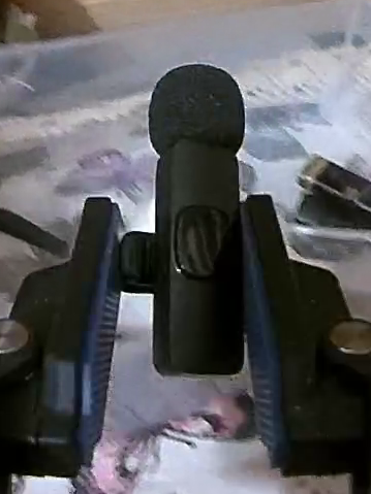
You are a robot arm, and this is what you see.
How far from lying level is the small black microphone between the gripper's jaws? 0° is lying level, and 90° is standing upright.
22°

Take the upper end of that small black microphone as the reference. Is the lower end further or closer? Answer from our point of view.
closer

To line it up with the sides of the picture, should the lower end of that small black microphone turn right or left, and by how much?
turn it 1° right

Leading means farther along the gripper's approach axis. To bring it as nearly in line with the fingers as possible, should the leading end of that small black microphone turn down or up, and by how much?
turn it 41° down

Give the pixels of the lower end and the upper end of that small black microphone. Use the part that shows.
<195, 375> and <199, 64>

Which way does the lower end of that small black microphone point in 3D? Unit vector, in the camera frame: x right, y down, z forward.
[-0.02, 0.96, -0.29]

